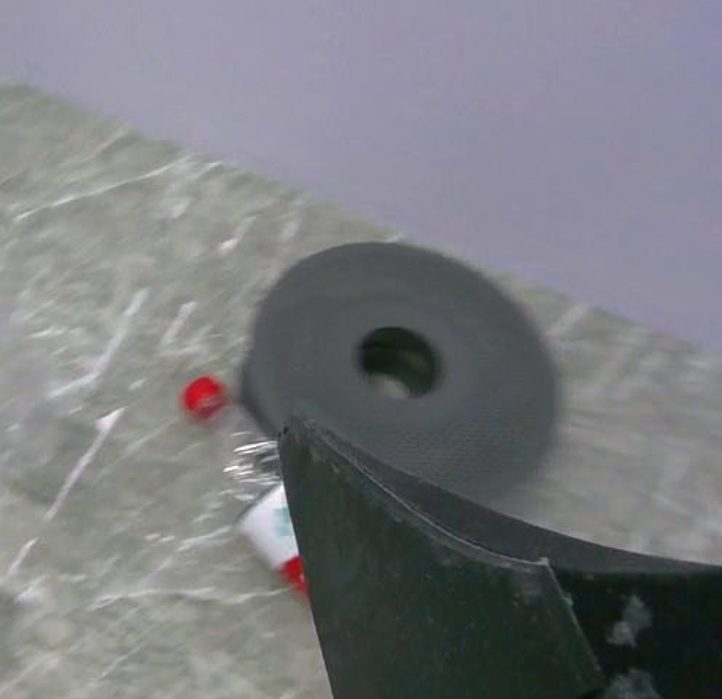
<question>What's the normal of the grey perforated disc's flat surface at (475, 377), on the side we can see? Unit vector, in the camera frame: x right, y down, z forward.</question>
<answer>x=0.26, y=-0.50, z=-0.82</answer>
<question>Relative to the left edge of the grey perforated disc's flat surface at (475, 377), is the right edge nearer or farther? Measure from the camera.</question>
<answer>farther</answer>
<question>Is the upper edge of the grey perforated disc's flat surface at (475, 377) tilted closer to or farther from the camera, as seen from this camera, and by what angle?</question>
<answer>farther from the camera by 30°</answer>
